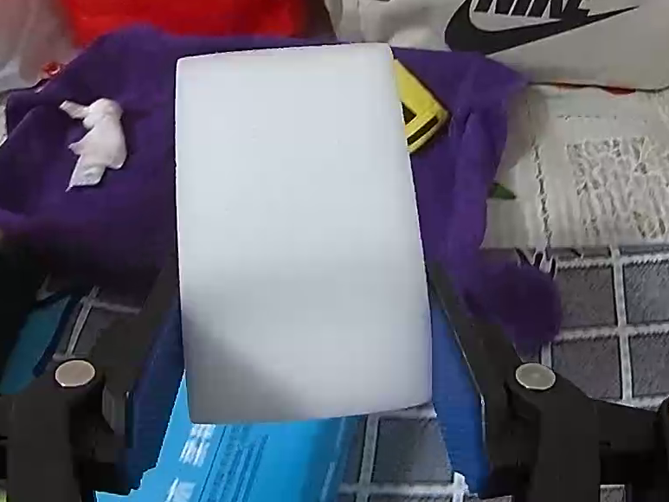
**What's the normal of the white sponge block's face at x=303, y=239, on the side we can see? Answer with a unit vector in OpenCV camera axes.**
(0.05, 0.06, -1.00)

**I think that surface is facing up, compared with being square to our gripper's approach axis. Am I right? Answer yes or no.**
Yes

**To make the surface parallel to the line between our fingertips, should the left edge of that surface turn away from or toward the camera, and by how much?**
Turn it toward the camera by 1°

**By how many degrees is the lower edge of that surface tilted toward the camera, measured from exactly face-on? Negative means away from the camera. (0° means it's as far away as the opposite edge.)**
-2

